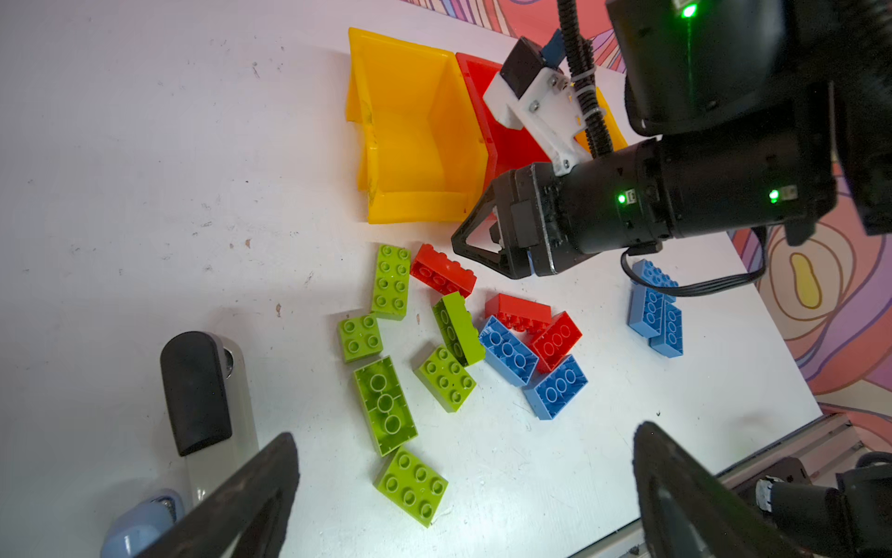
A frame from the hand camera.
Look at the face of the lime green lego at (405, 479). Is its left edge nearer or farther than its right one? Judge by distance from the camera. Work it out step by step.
Normal (right, down, forward): (0.36, -0.41, -0.84)
Result: Nearer.
